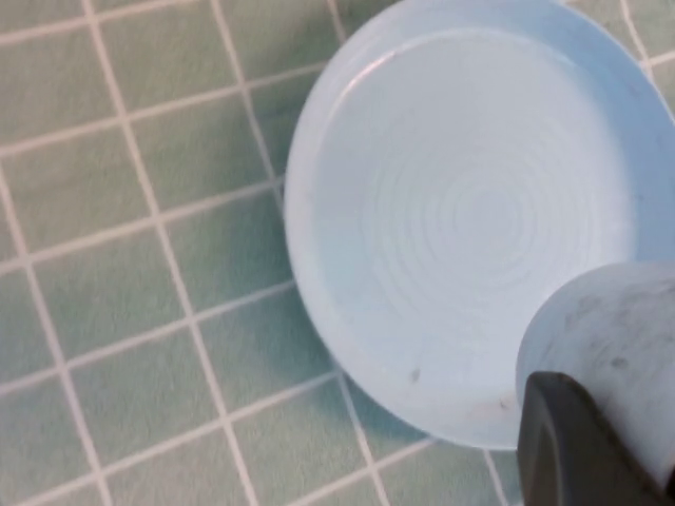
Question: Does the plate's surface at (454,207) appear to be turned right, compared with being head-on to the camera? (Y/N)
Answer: Y

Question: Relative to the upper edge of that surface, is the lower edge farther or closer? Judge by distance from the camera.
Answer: closer

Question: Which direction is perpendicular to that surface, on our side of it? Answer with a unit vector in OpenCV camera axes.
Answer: (0.26, -0.14, -0.95)

